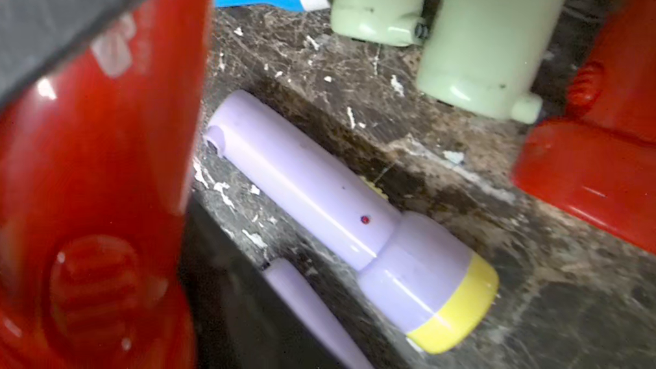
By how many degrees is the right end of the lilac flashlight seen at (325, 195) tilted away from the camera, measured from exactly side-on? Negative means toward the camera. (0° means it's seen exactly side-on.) 0
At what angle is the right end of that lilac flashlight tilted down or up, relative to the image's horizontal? 40° down.
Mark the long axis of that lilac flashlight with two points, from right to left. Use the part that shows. (479, 322) and (219, 107)
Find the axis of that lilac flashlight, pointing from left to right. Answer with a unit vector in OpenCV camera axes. [0.79, 0.62, -0.01]
